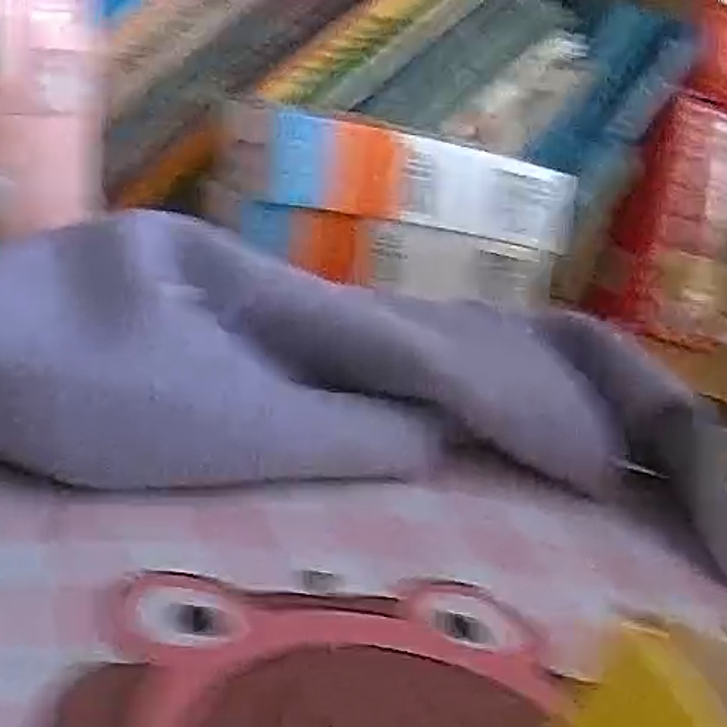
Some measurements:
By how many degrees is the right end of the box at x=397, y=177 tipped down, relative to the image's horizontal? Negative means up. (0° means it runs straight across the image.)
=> 12
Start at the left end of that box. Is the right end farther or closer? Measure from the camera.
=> Farther.
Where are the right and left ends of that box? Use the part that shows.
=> x=573, y=221 and x=217, y=148
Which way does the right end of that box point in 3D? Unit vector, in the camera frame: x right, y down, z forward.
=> x=0.87, y=0.05, z=0.49
